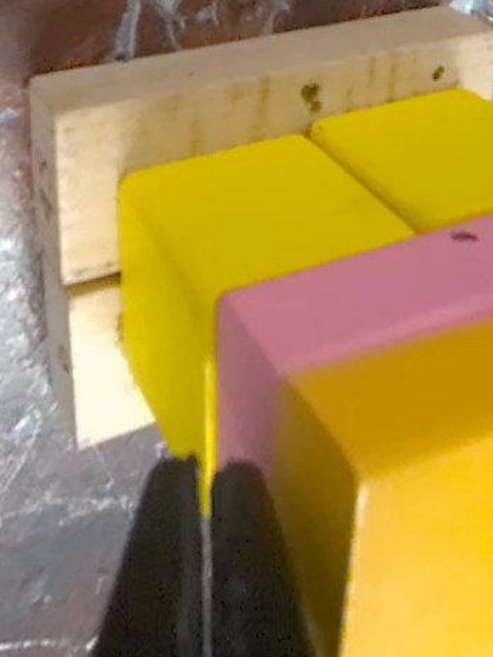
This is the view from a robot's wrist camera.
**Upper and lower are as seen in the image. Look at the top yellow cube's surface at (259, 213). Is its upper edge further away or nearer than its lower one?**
further away

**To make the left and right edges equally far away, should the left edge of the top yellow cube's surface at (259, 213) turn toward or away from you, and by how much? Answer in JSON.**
{"turn": "toward", "degrees": 2}

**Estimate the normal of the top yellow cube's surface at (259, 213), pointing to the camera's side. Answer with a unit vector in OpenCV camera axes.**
(-0.02, -0.80, -0.60)

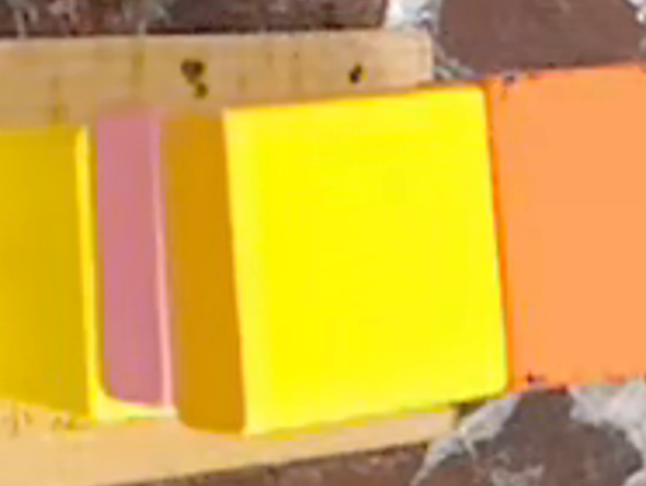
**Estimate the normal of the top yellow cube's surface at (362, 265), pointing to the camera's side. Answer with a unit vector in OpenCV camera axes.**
(0.53, -0.02, -0.85)

